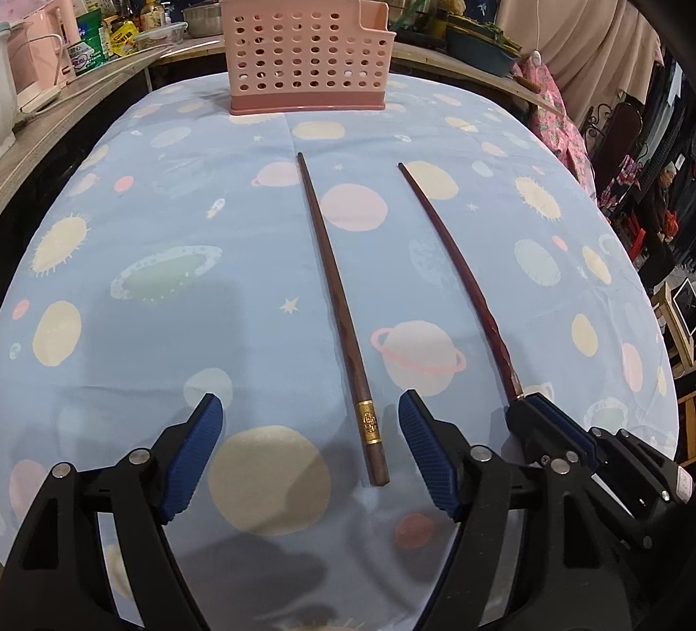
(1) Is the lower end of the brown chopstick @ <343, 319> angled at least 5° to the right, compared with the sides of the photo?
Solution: yes
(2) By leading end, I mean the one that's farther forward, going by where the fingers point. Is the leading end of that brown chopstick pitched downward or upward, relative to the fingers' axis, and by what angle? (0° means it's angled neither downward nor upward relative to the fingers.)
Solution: 46° up
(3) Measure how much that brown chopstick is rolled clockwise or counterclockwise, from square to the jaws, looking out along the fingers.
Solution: 13° CCW
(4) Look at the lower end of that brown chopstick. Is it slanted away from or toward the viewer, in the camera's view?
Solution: toward
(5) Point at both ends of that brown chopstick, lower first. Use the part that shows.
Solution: <380, 486> and <298, 153>
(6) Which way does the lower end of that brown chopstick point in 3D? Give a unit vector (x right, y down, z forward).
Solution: [0.22, 0.87, -0.45]
